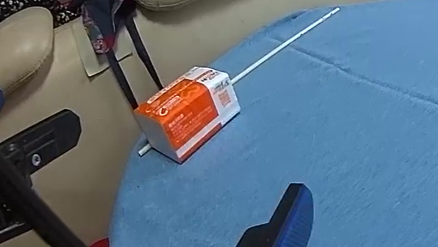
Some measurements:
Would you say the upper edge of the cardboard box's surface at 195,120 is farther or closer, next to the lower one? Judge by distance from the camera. closer
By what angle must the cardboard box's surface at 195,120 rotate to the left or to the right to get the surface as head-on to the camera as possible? turn it 30° to the left
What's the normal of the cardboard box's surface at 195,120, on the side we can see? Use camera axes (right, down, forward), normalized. [0.55, 0.22, -0.81]
